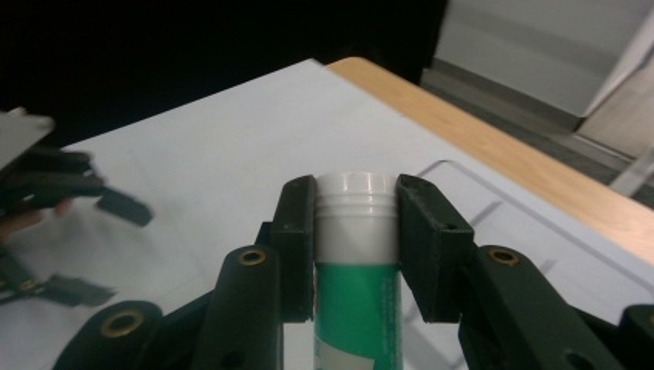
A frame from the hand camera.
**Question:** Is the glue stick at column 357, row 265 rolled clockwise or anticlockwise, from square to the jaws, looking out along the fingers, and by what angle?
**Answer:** 0°.

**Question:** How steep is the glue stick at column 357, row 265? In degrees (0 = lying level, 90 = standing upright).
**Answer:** 29°.

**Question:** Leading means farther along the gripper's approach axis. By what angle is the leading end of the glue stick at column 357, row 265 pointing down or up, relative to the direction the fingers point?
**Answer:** 58° up.

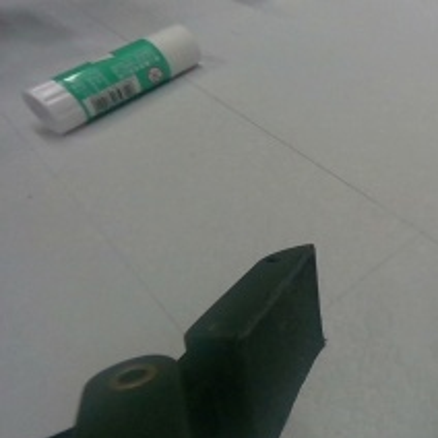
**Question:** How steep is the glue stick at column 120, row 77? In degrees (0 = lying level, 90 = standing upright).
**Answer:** 1°.

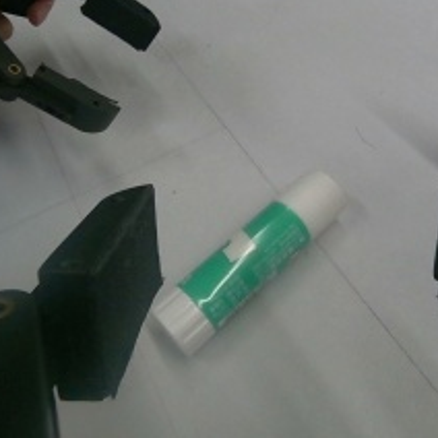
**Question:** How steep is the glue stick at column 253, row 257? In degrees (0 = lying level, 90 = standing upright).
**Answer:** 0°.

